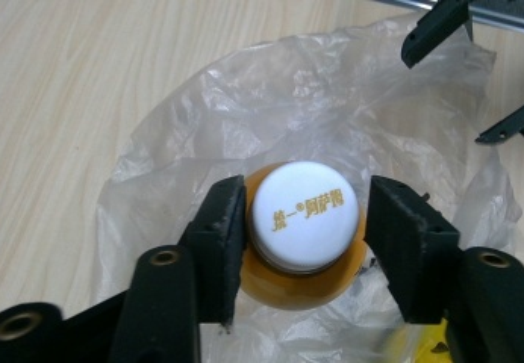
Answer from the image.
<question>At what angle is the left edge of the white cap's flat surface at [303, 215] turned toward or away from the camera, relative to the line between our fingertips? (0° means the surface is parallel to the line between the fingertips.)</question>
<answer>4° toward.</answer>
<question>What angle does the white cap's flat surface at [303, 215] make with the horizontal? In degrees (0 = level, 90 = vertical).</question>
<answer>5°.</answer>
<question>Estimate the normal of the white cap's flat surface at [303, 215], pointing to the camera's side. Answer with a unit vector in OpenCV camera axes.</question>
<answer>x=0.02, y=-0.20, z=-0.98</answer>
